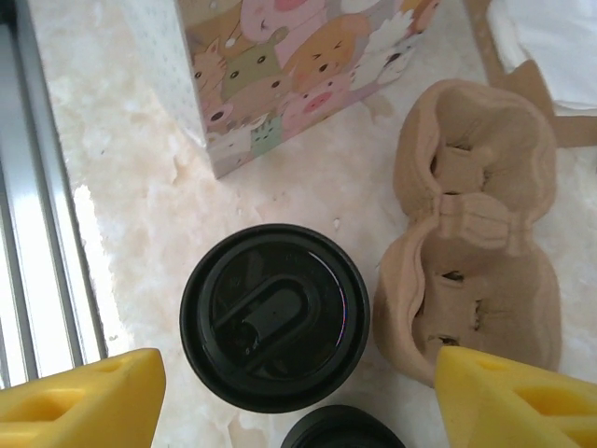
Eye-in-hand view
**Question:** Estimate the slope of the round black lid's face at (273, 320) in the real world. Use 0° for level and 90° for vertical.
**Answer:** 2°

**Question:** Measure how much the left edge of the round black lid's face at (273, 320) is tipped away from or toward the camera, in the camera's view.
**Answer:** Toward by 4°

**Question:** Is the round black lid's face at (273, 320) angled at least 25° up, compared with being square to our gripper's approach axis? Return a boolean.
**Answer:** True

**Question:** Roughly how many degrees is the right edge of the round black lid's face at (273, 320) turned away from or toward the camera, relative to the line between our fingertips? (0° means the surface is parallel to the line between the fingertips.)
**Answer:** Away by 7°

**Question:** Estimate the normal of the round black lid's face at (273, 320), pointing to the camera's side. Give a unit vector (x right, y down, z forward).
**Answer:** x=0.13, y=-0.27, z=-0.95

